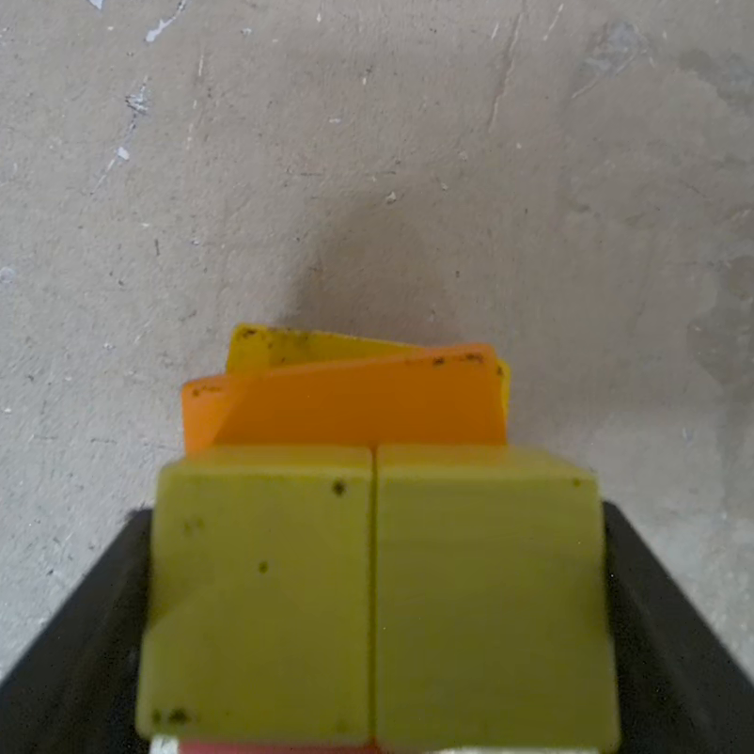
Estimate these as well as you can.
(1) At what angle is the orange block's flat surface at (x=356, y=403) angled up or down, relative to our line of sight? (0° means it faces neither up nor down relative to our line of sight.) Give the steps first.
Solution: Normal (right, down, forward): x=0.00, y=0.06, z=-1.00
Result: Down by 6°.
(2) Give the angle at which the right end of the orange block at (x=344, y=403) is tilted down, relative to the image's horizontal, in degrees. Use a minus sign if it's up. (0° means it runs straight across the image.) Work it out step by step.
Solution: Ends: right (x=504, y=393); left (x=181, y=413)
Result: -4
